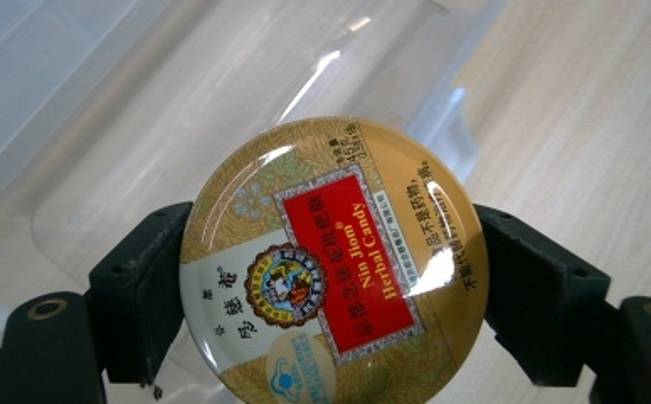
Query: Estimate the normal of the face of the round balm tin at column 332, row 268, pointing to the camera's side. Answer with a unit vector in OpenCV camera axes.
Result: [0.08, -0.09, -0.99]
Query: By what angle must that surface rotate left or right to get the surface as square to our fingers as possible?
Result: 0 degrees
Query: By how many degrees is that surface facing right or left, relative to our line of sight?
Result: Right by 6 degrees
